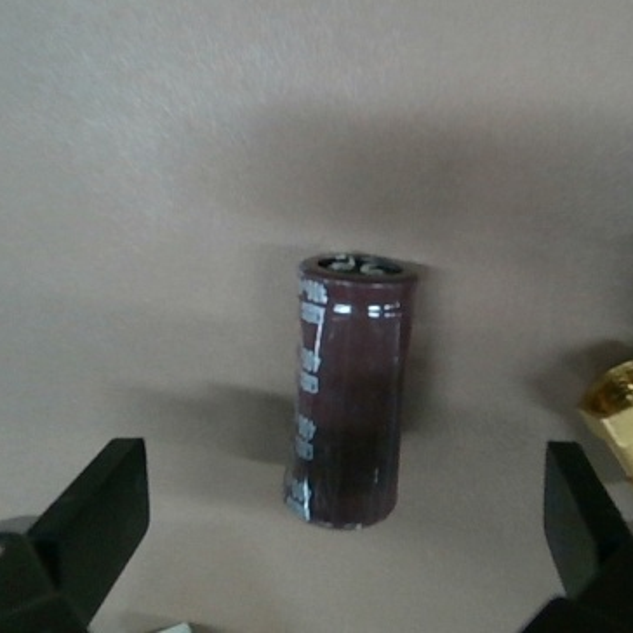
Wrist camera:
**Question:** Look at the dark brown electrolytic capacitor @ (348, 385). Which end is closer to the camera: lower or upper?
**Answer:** upper

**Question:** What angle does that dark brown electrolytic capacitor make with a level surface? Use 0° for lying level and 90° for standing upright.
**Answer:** 1 deg

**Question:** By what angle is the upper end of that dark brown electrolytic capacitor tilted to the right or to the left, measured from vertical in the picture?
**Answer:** right by 3 deg

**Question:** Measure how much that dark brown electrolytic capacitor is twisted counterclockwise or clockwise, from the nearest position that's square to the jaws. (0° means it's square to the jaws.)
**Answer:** CW by 4 deg

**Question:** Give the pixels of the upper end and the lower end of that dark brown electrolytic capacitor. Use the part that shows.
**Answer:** (354, 254) and (341, 528)

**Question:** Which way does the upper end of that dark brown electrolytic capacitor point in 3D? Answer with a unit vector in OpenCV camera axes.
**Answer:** [0.03, -0.96, -0.28]

